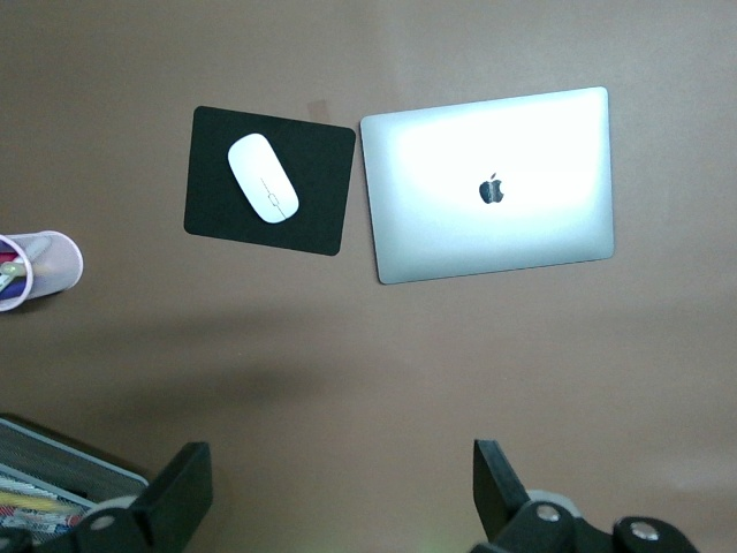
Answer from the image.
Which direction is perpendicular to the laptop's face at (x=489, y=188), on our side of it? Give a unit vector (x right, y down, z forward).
(-0.03, 0.15, -0.99)

